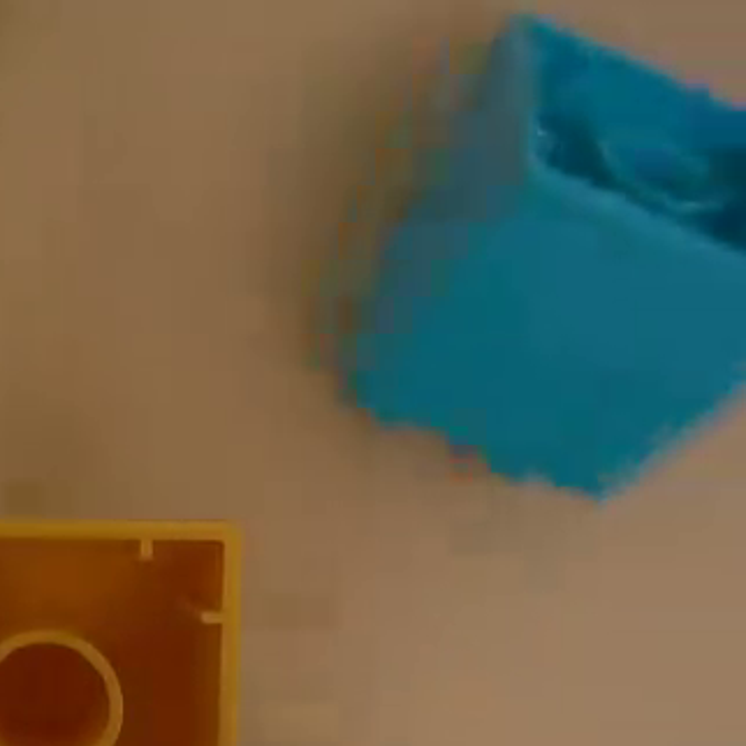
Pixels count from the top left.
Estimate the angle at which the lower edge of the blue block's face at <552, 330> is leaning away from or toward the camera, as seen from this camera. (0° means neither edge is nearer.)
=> away by 37 degrees
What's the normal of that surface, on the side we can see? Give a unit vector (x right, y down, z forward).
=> [-0.07, 0.62, -0.78]
